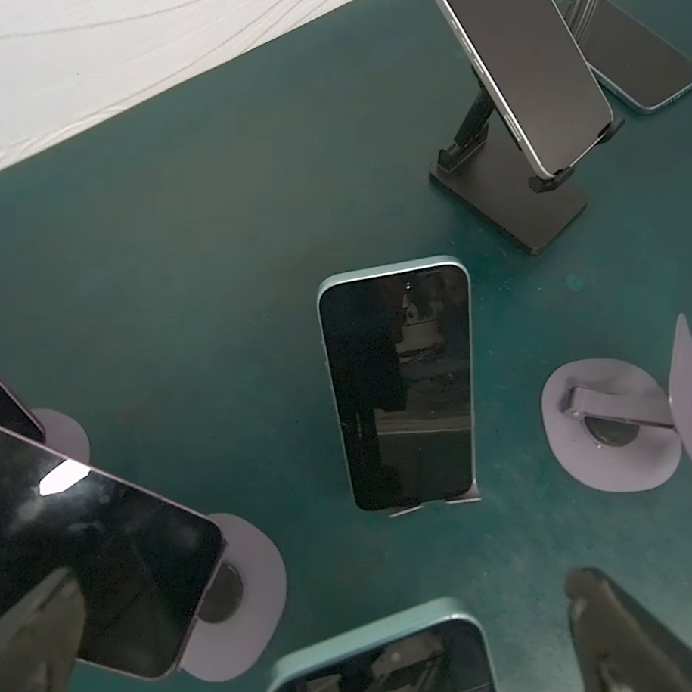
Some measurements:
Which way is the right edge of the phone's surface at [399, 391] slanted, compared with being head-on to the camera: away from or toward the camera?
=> Away.
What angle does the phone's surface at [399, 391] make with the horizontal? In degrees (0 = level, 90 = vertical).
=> 58 degrees.
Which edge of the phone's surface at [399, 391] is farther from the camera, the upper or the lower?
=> Lower.
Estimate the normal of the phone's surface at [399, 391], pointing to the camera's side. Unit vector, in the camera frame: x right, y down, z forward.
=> [0.08, 0.55, -0.83]
